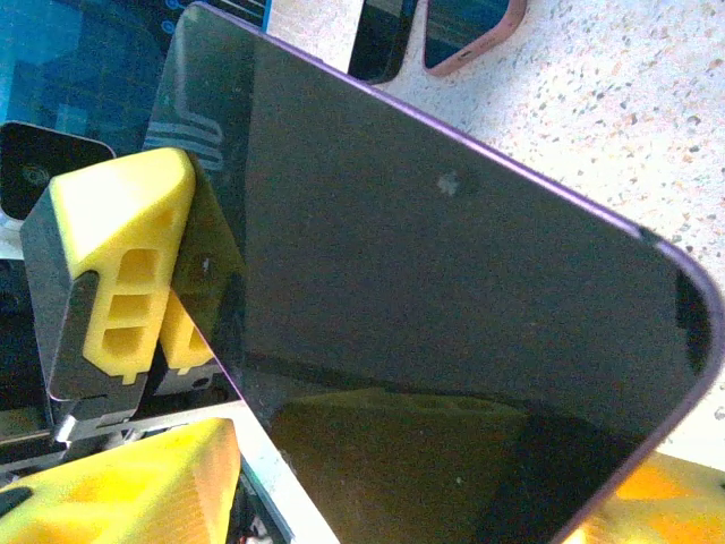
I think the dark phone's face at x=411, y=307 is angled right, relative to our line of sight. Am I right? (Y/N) N
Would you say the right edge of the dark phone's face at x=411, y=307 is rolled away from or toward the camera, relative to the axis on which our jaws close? toward the camera
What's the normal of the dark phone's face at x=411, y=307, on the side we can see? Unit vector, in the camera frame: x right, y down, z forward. [-0.67, 0.02, -0.74]
